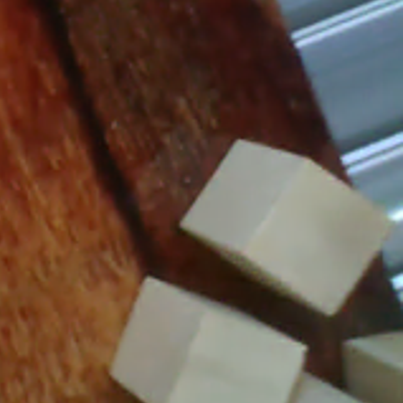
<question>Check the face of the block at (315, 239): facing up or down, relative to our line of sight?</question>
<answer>Down</answer>
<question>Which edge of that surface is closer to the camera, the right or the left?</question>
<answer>The left edge</answer>
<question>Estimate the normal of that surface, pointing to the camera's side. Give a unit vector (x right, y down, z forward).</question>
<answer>(0.50, 0.16, -0.85)</answer>
